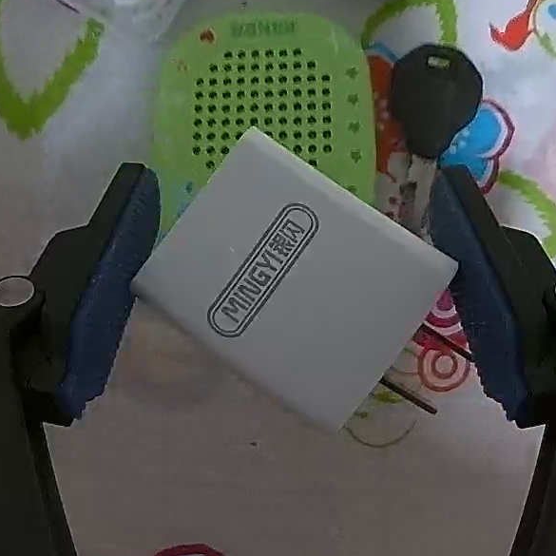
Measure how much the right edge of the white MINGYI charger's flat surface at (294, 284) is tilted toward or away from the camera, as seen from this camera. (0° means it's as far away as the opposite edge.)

5° toward

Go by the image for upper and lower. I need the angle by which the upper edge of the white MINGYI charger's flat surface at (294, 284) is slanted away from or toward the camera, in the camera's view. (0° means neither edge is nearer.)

3° toward

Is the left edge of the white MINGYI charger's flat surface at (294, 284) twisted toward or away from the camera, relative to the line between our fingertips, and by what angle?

5° away

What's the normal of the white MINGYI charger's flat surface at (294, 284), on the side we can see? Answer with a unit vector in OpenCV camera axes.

[-0.11, 0.04, -0.99]

